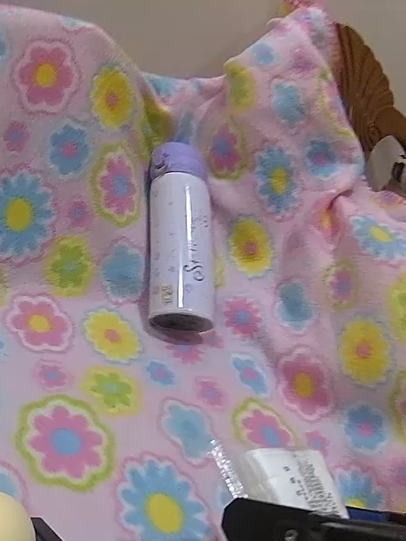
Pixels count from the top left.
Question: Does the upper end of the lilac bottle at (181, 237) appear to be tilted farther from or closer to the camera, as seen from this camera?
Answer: farther

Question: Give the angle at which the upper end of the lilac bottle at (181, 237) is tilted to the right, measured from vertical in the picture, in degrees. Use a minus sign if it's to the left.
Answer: -3

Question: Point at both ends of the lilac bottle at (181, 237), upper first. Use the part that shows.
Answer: (172, 141) and (183, 333)

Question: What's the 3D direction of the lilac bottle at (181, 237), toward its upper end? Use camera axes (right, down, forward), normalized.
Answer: (-0.01, -0.92, 0.40)

